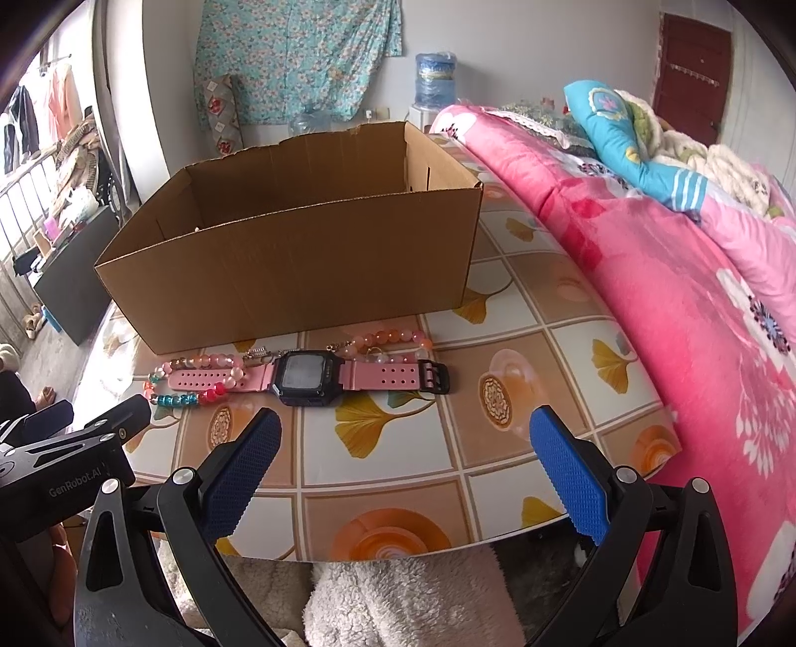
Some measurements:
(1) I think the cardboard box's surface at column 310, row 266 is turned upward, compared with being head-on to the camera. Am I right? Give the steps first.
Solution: Normal (right, down, forward): x=0.18, y=0.77, z=-0.61
Result: No
